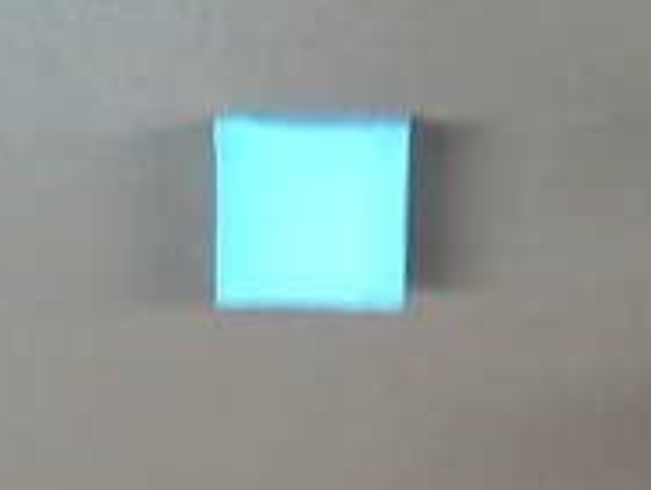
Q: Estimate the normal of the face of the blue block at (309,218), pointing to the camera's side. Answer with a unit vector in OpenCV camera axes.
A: [-0.03, 0.10, -0.99]
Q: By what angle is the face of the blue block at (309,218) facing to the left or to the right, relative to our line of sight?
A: To the left by 2 deg.
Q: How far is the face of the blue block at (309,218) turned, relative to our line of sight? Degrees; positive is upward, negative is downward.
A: -5
